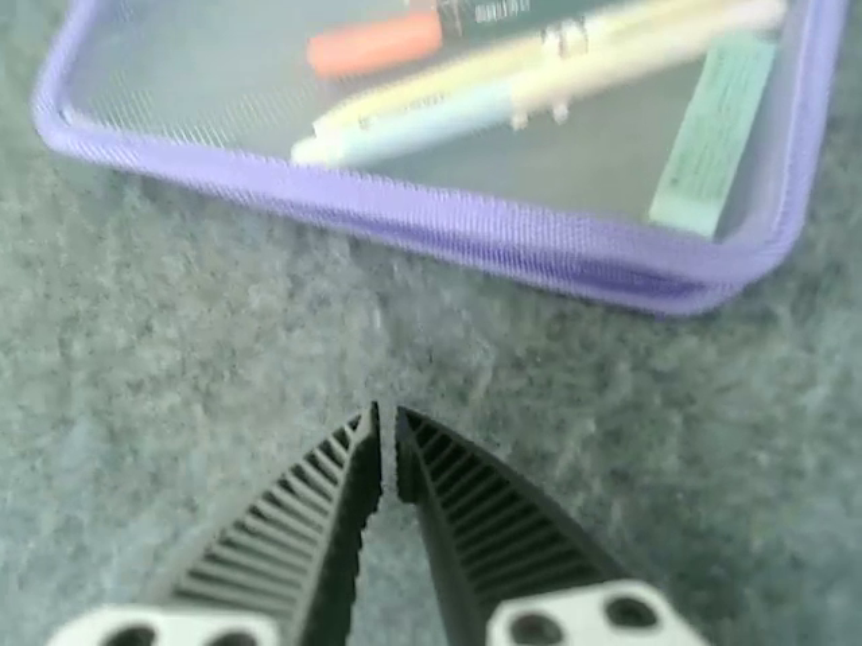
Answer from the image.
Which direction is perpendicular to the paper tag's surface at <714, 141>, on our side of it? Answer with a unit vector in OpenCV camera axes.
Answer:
[-0.13, -0.31, -0.94]
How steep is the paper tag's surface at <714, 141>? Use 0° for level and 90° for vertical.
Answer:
2°
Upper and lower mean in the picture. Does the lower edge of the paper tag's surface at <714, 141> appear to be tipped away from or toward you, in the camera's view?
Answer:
Toward
